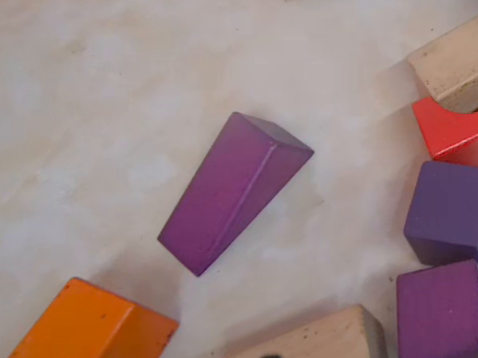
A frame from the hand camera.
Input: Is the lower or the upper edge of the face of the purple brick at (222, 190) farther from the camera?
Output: The upper edge
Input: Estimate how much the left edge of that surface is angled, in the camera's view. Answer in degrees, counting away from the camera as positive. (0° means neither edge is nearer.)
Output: 41
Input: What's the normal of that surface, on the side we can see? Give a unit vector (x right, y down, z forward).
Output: (-0.64, -0.16, -0.75)
